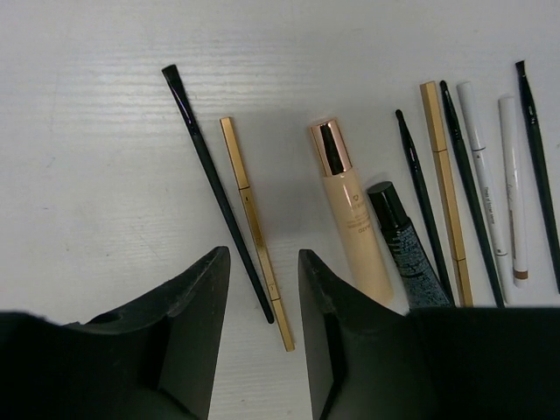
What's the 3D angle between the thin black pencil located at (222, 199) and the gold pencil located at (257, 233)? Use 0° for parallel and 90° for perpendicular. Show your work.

Ends: upper (168, 66); lower (272, 322)
Axis, lower to upper (right, down, forward): [-0.33, -0.91, -0.27]
Other ends: upper (224, 117); lower (290, 351)
Other axis, lower to upper: [-0.24, -0.94, -0.26]
Result: 5°.

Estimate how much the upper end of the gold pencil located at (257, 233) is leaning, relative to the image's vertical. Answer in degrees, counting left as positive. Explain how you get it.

Ends: upper (224, 117); lower (290, 351)
Result: 16

